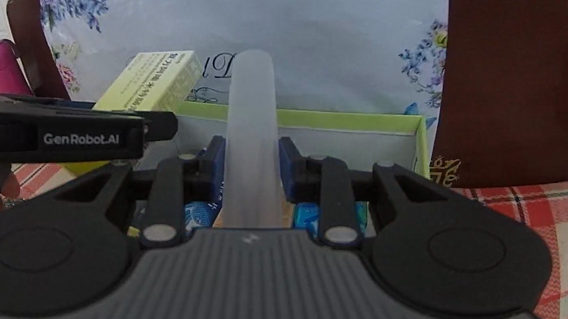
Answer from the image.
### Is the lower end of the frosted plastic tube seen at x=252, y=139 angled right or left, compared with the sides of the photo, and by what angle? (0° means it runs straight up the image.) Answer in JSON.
{"direction": "none", "degrees": 0}

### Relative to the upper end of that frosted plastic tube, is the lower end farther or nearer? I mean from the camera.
nearer

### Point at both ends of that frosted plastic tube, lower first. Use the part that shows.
x=251, y=228 and x=253, y=50

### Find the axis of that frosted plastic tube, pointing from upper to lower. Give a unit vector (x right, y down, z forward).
[0.05, 0.88, -0.48]

